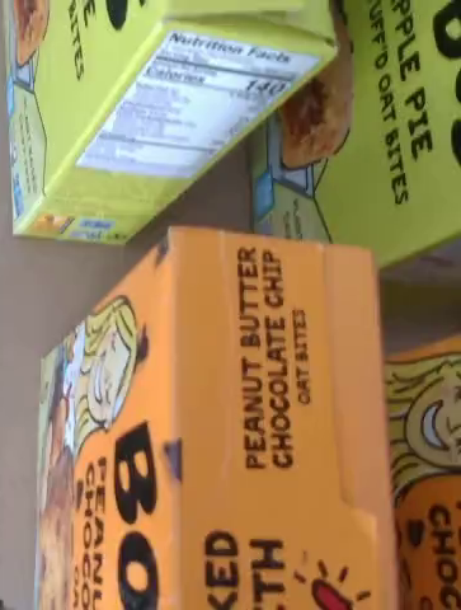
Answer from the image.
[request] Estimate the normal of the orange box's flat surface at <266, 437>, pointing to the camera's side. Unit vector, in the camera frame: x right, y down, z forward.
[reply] x=0.36, y=-0.27, z=-0.90
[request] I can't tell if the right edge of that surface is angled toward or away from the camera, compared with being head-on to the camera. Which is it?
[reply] Away from the camera
